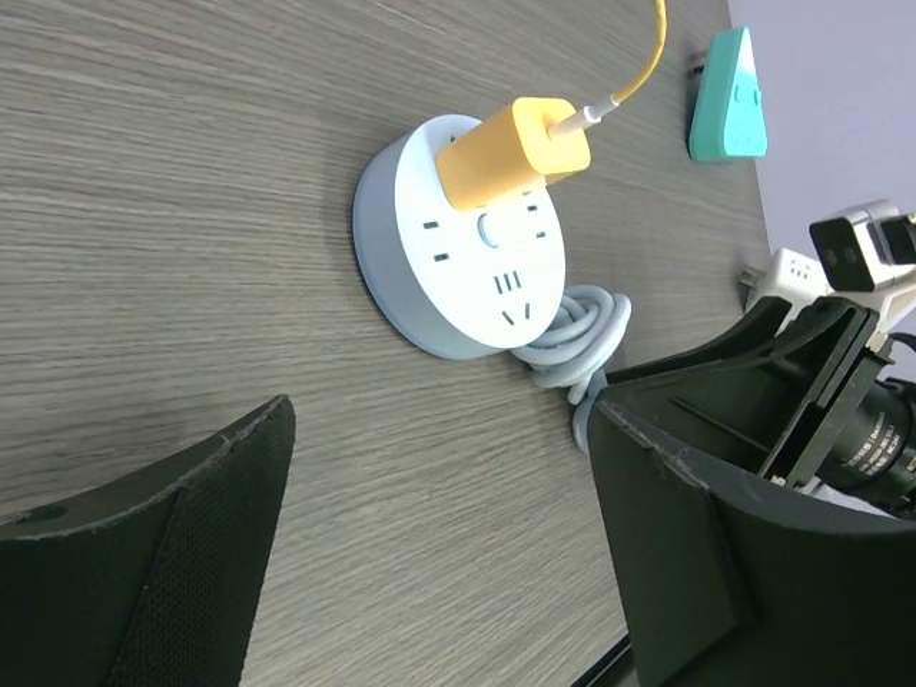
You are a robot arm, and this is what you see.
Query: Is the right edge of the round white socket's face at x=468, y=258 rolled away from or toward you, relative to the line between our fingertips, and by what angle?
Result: 41 deg away from me.
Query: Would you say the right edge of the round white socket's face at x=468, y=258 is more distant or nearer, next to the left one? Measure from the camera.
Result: More distant.
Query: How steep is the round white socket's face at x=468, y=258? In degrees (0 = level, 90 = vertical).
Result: 4 deg.
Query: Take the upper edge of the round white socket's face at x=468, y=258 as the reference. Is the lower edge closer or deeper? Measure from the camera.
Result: Closer.
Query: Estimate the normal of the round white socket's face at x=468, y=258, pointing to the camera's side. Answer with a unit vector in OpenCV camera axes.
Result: (0.67, -0.17, -0.72)
